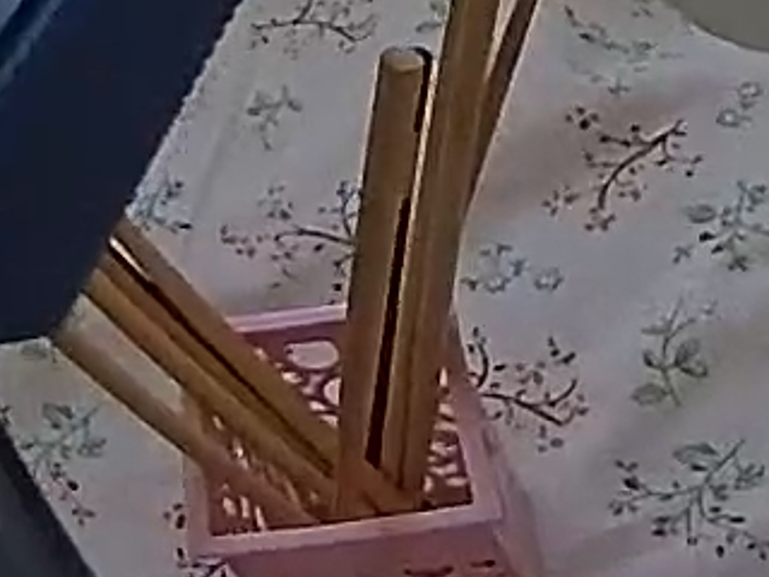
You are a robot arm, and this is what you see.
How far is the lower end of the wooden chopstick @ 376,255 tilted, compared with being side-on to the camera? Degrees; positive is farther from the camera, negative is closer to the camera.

40

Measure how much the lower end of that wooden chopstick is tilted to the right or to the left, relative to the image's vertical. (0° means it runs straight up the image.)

left by 8°

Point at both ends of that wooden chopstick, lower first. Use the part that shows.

351,463 and 408,45

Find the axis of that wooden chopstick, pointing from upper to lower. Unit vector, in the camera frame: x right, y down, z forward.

[-0.13, 0.75, 0.64]

